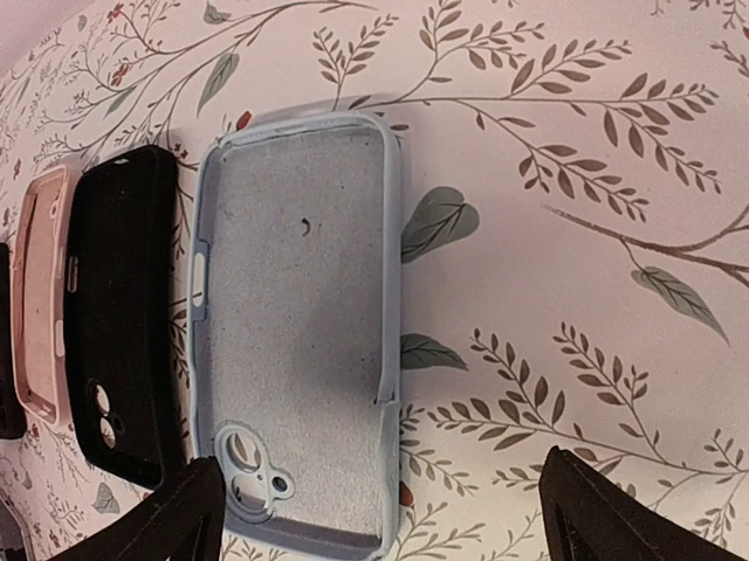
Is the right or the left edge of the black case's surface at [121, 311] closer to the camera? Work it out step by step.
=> Normal (right, down, forward): [-0.31, -0.04, -0.95]
Result: Right.
